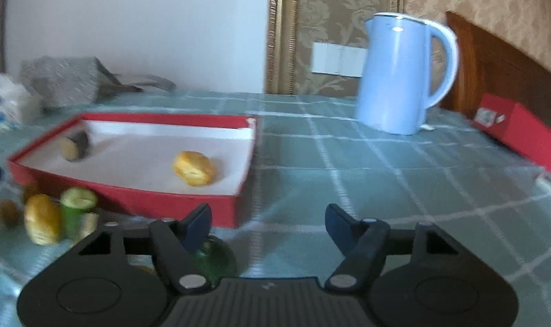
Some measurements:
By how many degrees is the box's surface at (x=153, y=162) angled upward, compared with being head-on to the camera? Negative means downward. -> 62
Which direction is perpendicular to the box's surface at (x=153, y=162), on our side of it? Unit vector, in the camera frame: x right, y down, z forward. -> x=0.06, y=-0.87, z=-0.49
